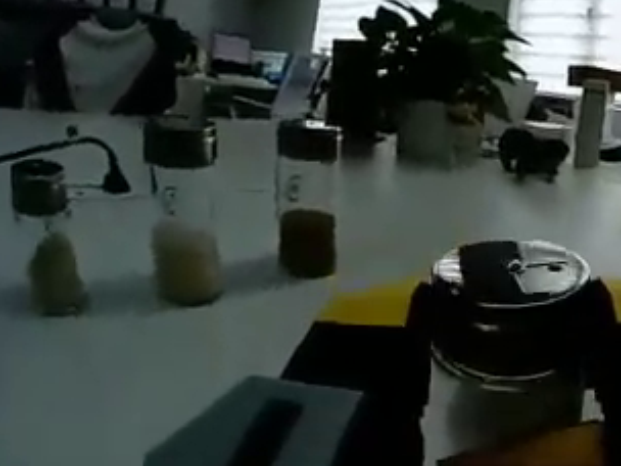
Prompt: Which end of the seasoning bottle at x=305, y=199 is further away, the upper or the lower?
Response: lower

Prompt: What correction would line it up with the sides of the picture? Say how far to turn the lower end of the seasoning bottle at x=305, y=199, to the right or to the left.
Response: turn it left by 1°

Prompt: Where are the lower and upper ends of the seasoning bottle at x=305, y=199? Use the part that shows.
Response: x=309, y=277 and x=307, y=121

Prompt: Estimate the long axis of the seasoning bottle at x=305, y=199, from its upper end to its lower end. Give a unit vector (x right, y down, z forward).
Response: [0.01, 0.93, 0.36]

